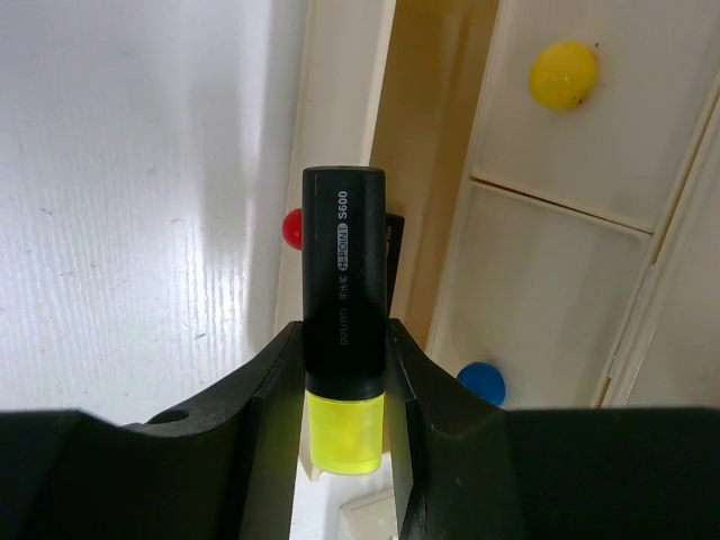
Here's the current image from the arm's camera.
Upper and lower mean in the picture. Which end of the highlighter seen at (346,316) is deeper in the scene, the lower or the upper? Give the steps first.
Ends: lower (340,474); upper (351,166)
Axis, upper to lower (right, down, forward): x=-0.04, y=0.99, z=0.17
Result: The lower end.
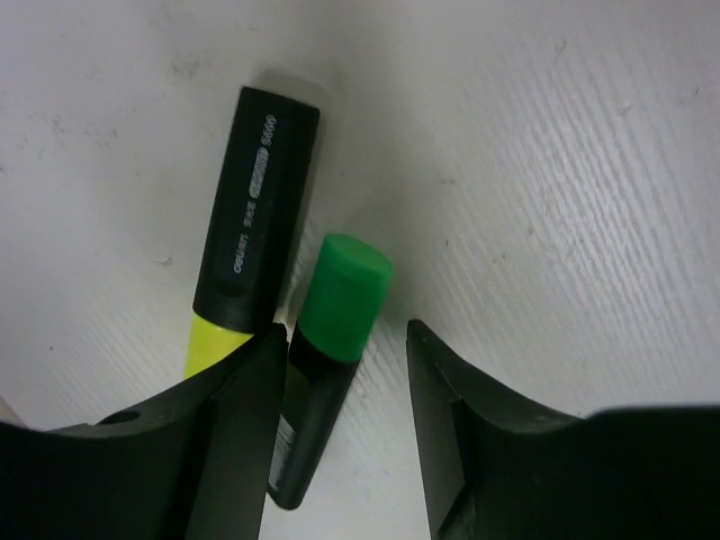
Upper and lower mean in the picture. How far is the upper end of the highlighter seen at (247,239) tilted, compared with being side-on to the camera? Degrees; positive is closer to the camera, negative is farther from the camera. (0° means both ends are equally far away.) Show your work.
Ends: upper (282,96); lower (214,382)
Axis, lower to upper (right, down, forward): x=0.28, y=-0.94, z=-0.22
Result: 14
